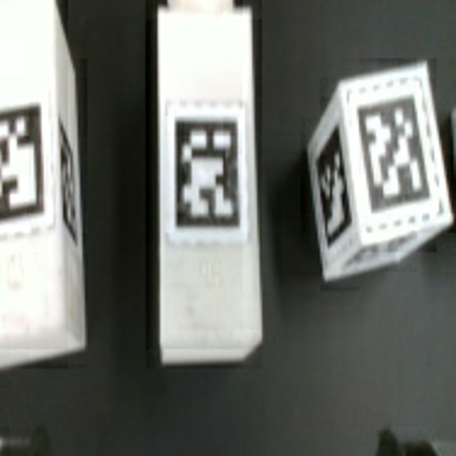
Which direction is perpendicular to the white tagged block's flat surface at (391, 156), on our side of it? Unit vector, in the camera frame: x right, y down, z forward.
[0.12, -0.28, -0.95]
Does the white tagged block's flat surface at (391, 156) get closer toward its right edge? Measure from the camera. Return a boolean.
false
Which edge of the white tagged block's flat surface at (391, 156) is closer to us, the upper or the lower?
the lower edge
